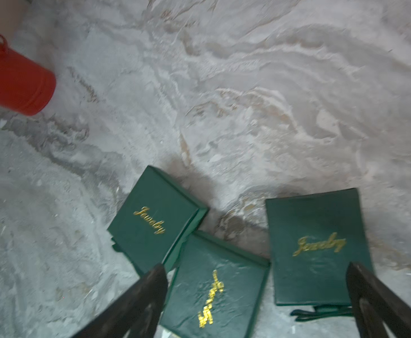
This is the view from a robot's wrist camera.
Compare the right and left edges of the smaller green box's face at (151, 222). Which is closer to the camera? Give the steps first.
Normal (right, down, forward): (-0.45, -0.21, -0.87)
Result: the right edge
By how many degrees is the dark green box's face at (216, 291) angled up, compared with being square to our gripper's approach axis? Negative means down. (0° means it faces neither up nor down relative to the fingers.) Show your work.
Normal (right, down, forward): (-0.46, -0.19, -0.87)
Fingers: (0.25, -0.46, 0.85)
Result: 38
